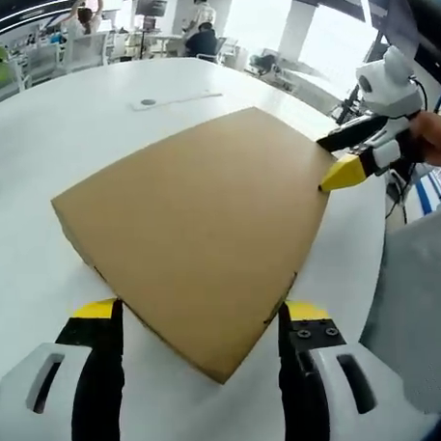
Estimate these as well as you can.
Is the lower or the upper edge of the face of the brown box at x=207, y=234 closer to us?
the lower edge
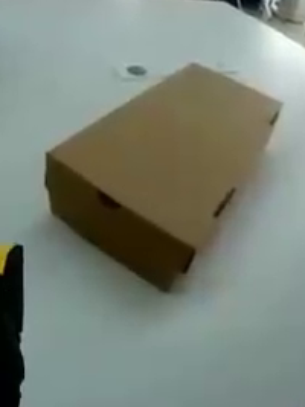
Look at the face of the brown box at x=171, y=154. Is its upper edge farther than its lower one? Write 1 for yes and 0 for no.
1
